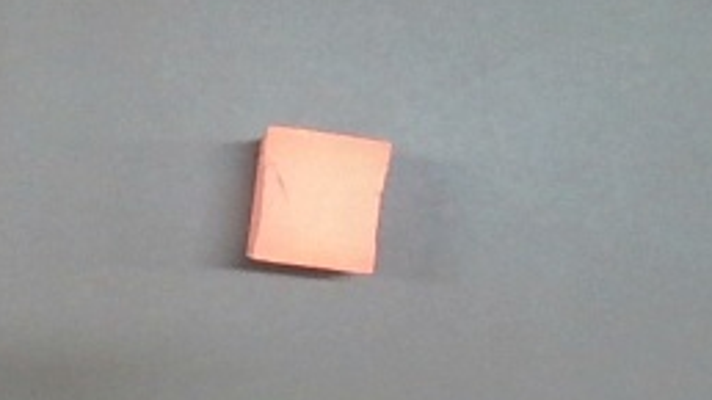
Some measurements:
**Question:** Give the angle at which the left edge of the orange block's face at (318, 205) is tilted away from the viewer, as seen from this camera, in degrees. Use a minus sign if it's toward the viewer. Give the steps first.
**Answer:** Normal (right, down, forward): x=0.17, y=-0.08, z=-0.98
Result: -8

